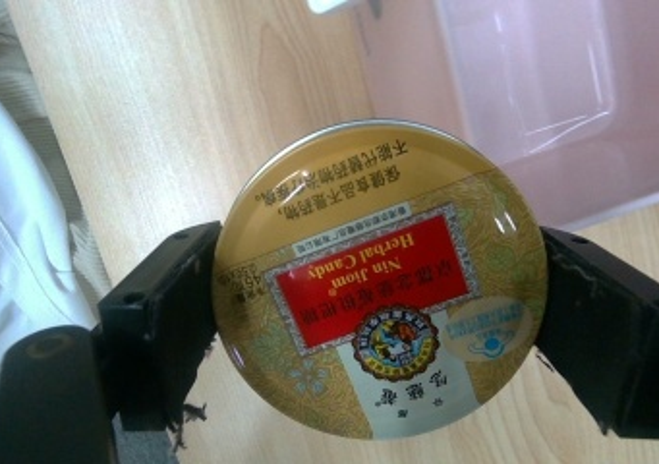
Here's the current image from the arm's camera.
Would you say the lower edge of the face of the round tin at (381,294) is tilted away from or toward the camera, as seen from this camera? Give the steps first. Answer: Normal (right, down, forward): (-0.02, 0.20, -0.98)
Result: Away
